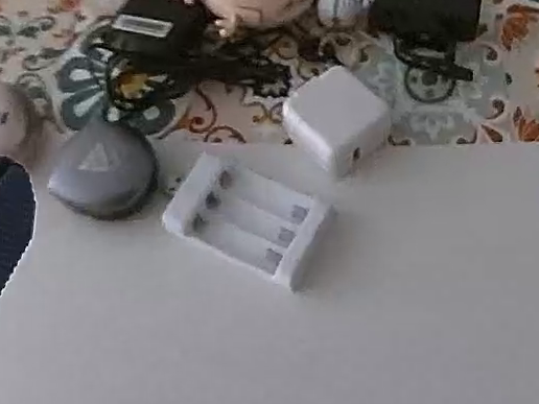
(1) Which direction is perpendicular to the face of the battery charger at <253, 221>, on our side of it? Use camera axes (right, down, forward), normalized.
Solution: x=-0.17, y=-0.43, z=-0.89
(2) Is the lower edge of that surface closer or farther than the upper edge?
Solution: Closer
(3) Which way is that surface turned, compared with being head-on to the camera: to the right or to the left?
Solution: Left
